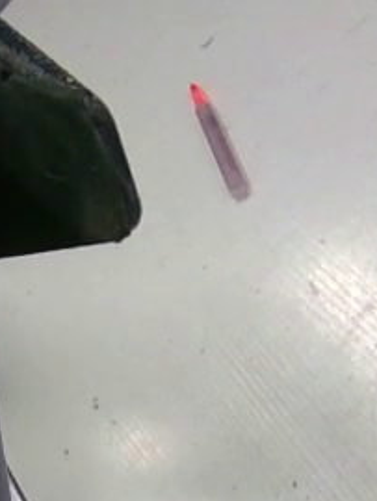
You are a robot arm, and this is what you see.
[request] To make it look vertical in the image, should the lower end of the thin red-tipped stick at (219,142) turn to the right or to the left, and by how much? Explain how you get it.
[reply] Ends: lower (244,200); upper (192,82)
Result: turn it to the left by 24°
